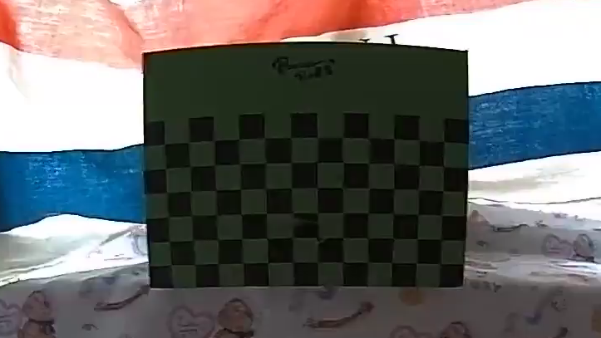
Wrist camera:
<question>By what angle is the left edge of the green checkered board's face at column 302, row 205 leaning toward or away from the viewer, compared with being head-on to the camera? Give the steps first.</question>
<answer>Normal (right, down, forward): [-0.01, 0.01, -1.00]
Result: 0°</answer>
